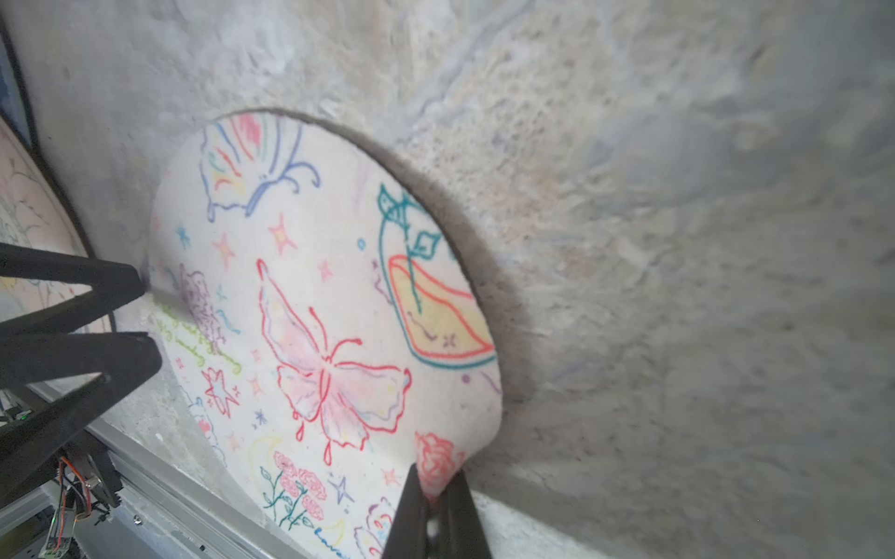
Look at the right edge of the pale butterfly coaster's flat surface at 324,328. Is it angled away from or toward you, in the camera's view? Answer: Toward me.
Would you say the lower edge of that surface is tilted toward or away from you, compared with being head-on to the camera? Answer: Away from me.
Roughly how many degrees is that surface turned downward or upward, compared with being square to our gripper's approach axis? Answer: Upward by 4 degrees.
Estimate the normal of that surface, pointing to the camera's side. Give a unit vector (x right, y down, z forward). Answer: [-0.39, 0.32, -0.87]
